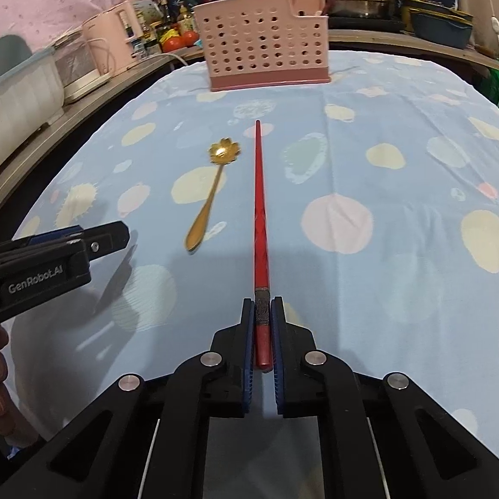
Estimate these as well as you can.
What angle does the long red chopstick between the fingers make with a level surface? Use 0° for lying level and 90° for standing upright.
2 degrees
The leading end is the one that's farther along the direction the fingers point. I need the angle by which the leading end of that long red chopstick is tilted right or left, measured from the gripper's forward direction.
Left by 2 degrees
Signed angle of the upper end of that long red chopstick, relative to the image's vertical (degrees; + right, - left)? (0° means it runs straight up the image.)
-2
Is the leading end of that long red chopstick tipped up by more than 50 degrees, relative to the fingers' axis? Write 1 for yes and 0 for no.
0
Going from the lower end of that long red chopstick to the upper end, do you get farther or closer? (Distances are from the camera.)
Farther
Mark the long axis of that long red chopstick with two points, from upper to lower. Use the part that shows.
[257, 120] and [264, 372]
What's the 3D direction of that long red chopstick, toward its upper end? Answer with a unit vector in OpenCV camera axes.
[0.01, -0.77, 0.63]
